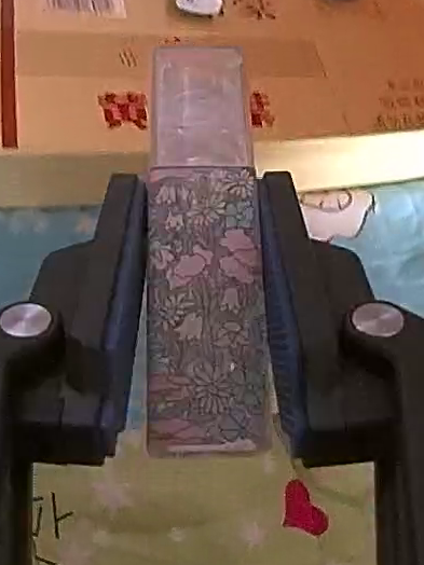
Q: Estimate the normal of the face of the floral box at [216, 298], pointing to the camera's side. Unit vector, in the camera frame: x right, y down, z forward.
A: x=0.09, y=-0.31, z=-0.95
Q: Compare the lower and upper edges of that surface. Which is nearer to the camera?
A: the lower edge
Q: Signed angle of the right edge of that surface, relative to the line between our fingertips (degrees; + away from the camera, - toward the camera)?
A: 4
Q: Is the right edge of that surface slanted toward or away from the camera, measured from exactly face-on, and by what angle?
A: 5 degrees away from the camera
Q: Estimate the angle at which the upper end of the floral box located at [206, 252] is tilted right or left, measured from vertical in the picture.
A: 2 degrees left
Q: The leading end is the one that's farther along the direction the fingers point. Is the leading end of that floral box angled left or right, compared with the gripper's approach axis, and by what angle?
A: 1 degree left
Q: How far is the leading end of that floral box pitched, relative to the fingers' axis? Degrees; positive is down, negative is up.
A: -33
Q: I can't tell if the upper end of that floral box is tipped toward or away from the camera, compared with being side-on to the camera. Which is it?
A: away from the camera
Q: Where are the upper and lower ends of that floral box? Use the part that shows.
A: [201, 46] and [212, 456]
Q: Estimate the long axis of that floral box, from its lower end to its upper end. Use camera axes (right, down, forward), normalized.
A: x=-0.03, y=-0.94, z=0.33
